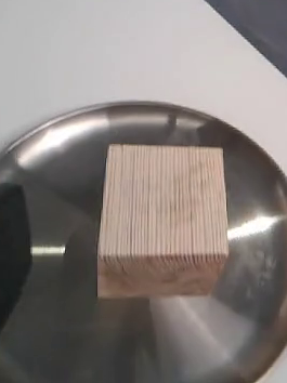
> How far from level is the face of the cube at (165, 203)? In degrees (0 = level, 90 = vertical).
1 degree
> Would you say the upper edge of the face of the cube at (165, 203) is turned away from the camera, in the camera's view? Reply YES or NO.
YES
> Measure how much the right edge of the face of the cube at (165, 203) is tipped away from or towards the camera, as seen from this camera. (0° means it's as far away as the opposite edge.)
6 degrees away
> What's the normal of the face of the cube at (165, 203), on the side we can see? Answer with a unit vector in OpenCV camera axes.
[0.05, -0.48, -0.87]
